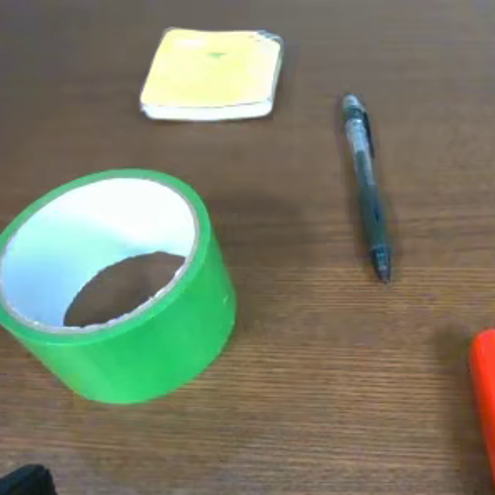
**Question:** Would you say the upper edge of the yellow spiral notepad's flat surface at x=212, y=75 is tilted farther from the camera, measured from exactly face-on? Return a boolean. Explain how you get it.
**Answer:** Normal (right, down, forward): [-0.19, -0.62, -0.76]
Result: True

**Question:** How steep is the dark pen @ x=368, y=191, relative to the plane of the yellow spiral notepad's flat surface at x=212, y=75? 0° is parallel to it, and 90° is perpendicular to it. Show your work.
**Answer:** Ends: upper x=351, y=94; lower x=384, y=282
Axis, lower to upper (right, down, forward): [0.02, -0.75, 0.66]
Other normal: [-0.19, -0.62, -0.76]
Result: 2°.

